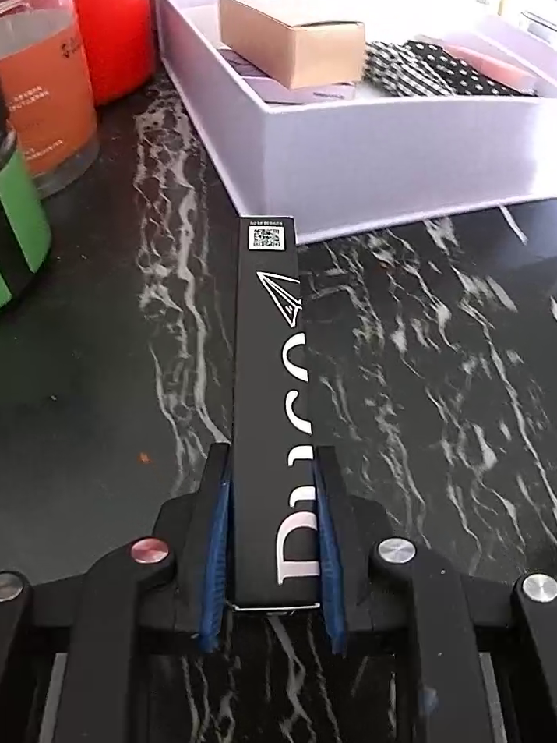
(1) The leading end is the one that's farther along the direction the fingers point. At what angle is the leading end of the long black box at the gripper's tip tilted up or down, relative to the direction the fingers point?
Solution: 39° up.
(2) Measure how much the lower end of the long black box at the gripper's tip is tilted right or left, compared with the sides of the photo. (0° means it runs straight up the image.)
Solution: 1° right.
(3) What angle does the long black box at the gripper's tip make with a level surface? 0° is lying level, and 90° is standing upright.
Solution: 1°.
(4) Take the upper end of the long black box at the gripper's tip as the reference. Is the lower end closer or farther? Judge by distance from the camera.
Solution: Closer.
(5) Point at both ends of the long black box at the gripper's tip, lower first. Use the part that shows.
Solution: 274,609 and 267,217
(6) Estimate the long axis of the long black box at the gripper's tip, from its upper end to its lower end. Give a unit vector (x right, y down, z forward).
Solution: (0.02, 0.86, -0.51)
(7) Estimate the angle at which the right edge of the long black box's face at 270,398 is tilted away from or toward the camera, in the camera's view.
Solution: 0°.
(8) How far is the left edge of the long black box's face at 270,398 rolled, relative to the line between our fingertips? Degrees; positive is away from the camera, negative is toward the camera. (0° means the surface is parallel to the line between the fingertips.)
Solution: 1
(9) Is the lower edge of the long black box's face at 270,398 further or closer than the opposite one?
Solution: Closer.
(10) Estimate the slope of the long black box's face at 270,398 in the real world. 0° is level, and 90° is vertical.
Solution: 1°.
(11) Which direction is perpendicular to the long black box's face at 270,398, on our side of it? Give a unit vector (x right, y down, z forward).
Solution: (0.02, -0.52, -0.85)
